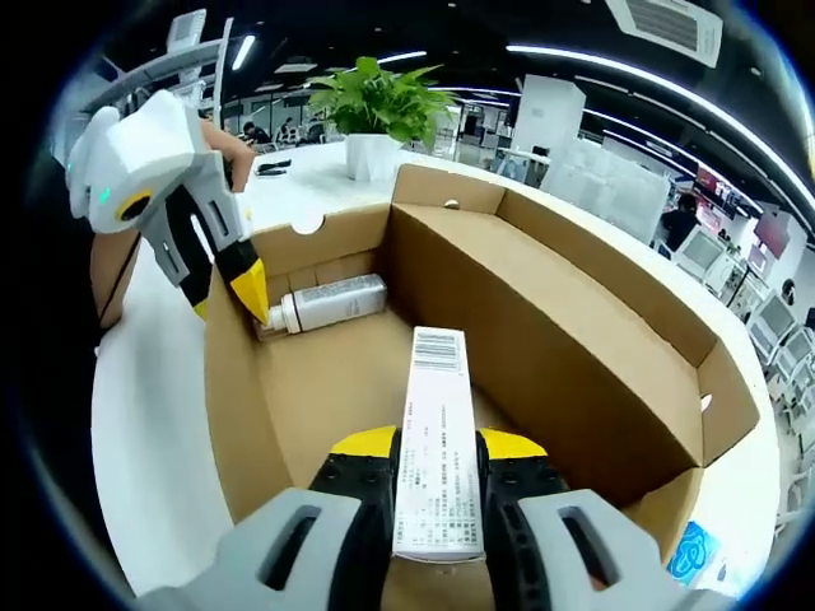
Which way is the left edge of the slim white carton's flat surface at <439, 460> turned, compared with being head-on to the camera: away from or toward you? Toward me.
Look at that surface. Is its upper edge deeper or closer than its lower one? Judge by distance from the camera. Deeper.
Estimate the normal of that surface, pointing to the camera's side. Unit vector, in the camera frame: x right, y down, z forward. x=0.08, y=-0.86, z=-0.50
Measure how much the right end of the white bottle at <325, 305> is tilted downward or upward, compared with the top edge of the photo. Upward by 16°.
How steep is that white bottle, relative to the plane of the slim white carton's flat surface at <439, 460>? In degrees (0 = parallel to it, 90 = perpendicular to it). 7°.
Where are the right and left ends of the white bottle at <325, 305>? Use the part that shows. <386, 289> and <265, 323>
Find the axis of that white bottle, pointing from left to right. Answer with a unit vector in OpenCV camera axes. x=0.90, y=-0.26, z=0.34
